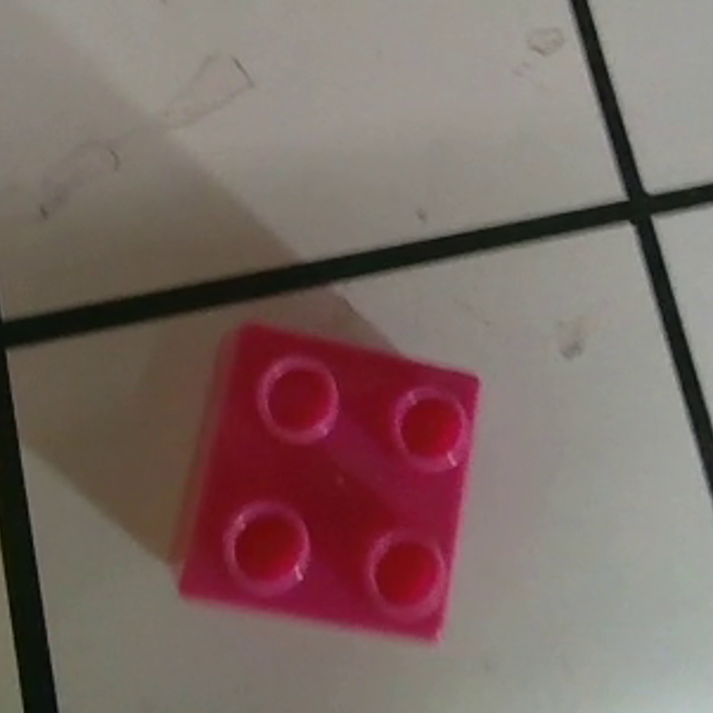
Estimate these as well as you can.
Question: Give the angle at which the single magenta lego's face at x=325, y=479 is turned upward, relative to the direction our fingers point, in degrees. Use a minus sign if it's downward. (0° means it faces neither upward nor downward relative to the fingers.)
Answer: 43

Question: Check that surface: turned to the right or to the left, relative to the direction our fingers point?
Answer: to the right

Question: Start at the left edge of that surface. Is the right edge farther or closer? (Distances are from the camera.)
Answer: farther

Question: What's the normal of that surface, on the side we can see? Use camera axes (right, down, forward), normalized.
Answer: (0.25, -0.08, -0.97)

